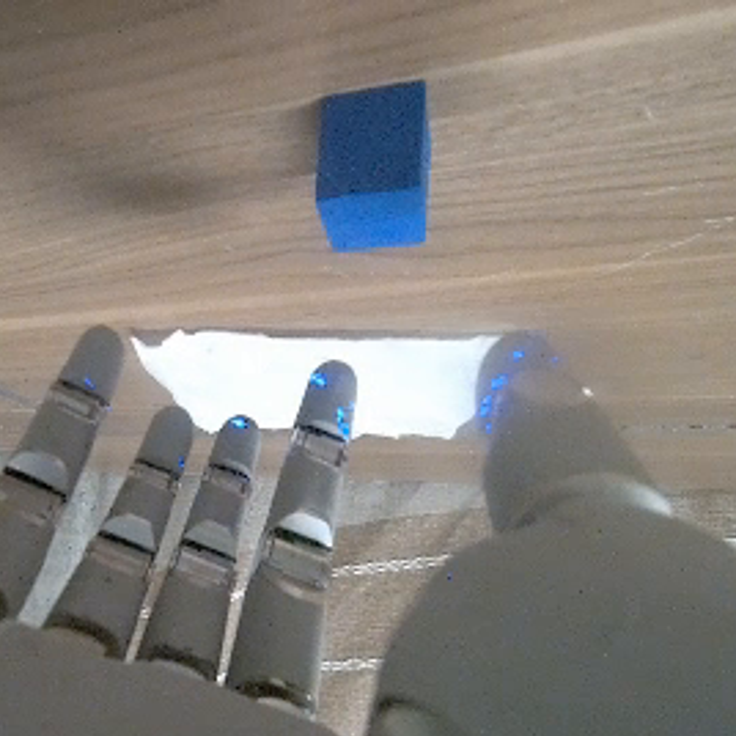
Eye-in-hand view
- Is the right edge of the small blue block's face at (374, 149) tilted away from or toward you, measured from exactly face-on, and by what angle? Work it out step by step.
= Normal (right, down, forward): (-0.12, -0.32, -0.94)
Result: toward me by 9°
